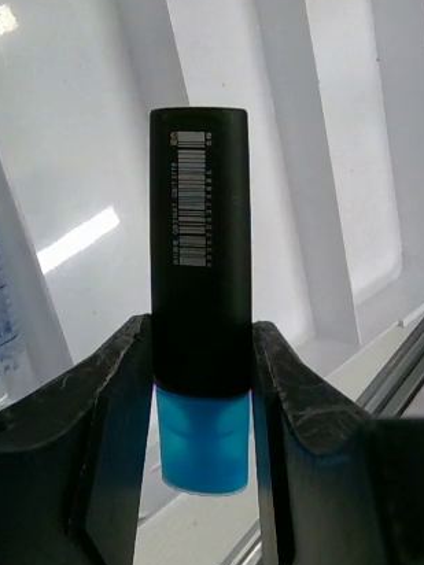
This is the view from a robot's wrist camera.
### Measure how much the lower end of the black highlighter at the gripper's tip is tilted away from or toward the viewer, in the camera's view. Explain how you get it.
Ends: lower [209, 495]; upper [194, 107]
Axis, upper to lower (right, down, forward): x=0.03, y=0.96, z=0.27
Result: 20° away from the viewer

